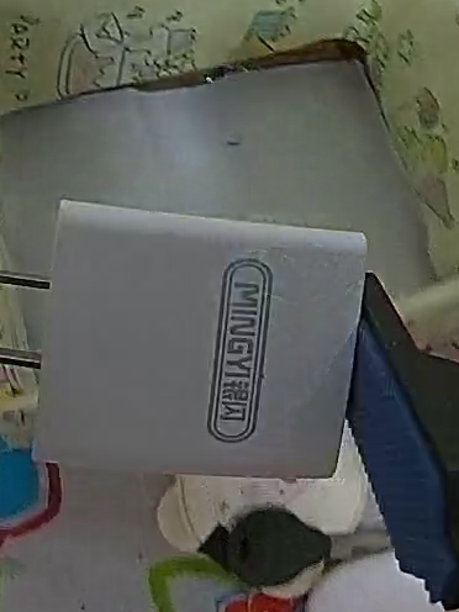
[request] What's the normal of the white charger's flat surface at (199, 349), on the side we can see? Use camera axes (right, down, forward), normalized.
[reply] x=0.15, y=0.14, z=-0.98
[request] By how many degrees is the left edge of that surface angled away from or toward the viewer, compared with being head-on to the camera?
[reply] 7 degrees toward
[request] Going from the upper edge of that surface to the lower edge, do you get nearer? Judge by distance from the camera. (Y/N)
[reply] N
